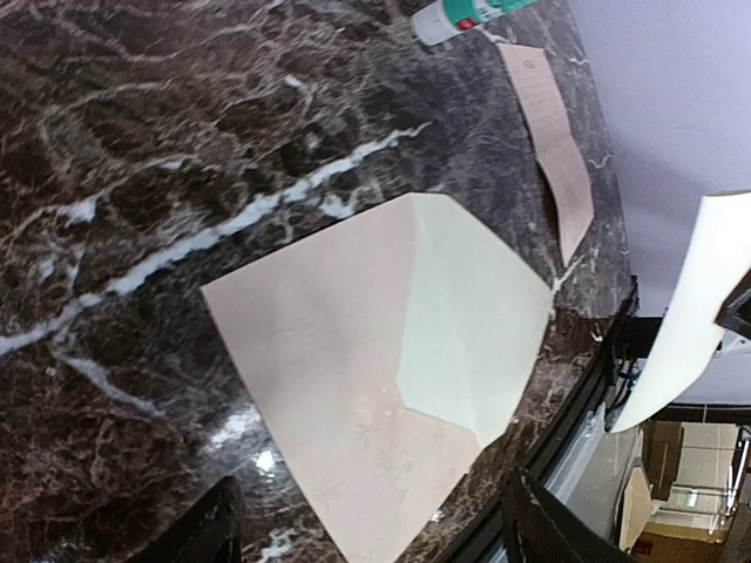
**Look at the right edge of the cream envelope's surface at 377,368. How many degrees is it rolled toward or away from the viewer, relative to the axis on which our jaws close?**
away from the viewer by 44 deg

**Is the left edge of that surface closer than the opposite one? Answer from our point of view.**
yes

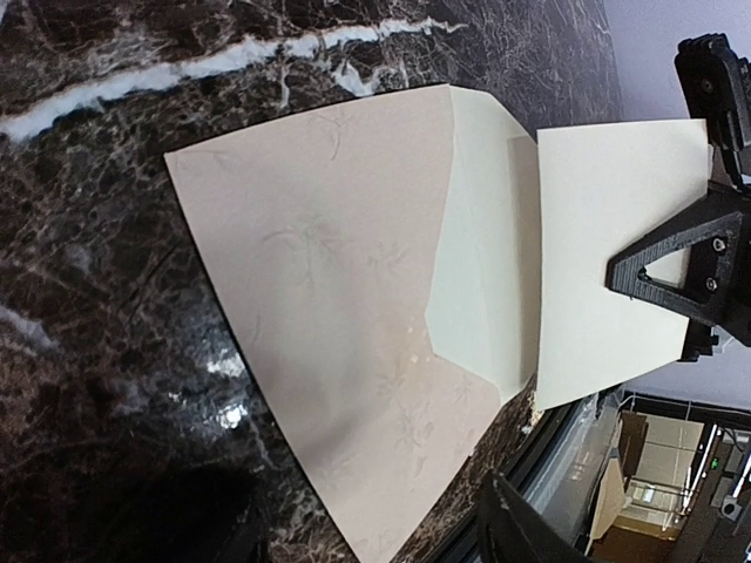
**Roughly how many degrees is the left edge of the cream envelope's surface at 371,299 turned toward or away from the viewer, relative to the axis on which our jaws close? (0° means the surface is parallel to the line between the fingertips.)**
toward the viewer by 47 deg

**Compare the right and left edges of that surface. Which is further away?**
the right edge

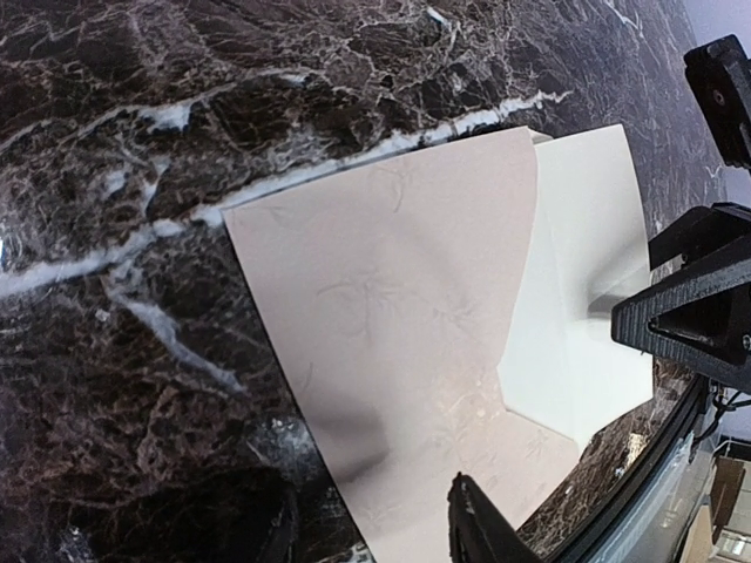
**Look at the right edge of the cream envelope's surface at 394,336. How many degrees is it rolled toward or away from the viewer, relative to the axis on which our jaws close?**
away from the viewer by 30 deg

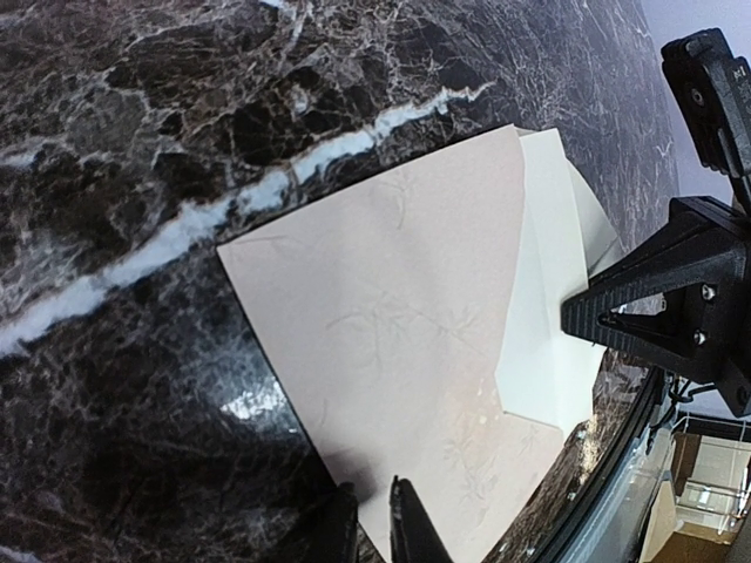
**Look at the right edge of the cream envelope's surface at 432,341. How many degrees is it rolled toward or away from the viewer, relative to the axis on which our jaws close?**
away from the viewer by 38 deg

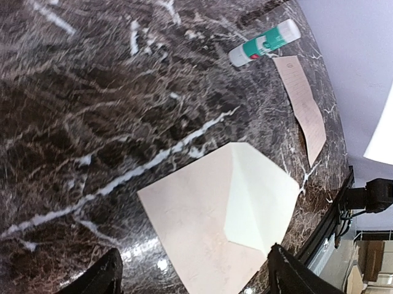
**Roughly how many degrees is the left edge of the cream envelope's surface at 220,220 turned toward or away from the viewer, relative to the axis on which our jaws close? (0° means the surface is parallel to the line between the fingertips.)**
toward the viewer by 37 deg

